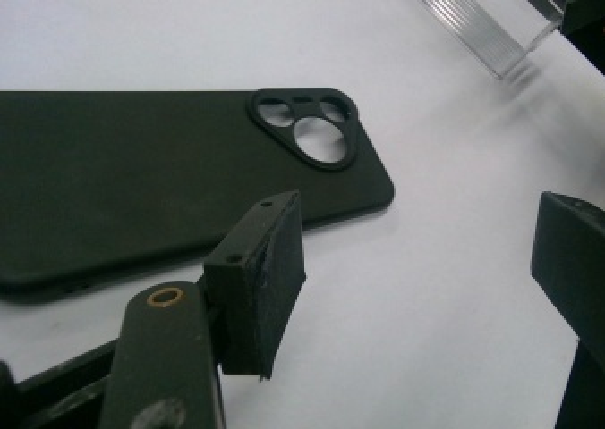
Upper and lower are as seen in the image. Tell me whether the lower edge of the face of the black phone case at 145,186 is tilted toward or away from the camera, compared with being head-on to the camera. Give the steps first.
Normal (right, down, forward): x=0.32, y=-0.45, z=-0.83
Result: Toward.
